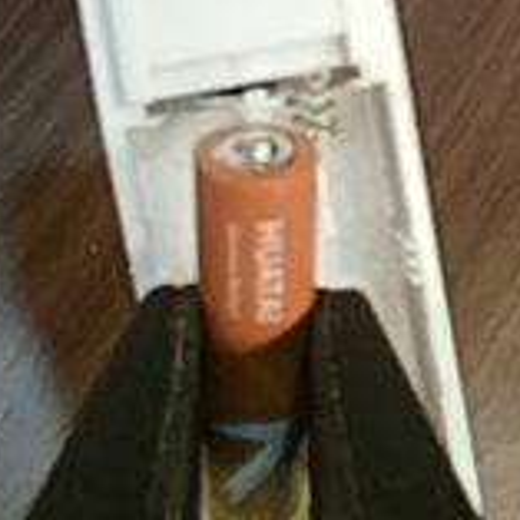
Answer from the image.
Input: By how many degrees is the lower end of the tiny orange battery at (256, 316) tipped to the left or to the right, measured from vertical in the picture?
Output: 1 deg left
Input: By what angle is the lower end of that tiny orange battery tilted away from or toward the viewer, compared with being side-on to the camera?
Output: 31 deg away
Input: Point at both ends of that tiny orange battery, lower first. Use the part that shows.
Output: (253, 505) and (259, 127)
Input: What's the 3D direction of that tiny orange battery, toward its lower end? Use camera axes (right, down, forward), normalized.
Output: [-0.01, 0.89, 0.46]
